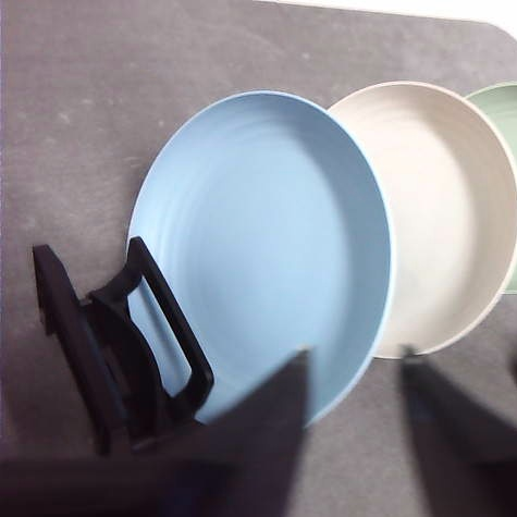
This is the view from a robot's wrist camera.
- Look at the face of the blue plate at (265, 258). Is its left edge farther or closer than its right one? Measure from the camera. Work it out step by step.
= Normal (right, down, forward): (-0.57, -0.07, -0.82)
Result: farther
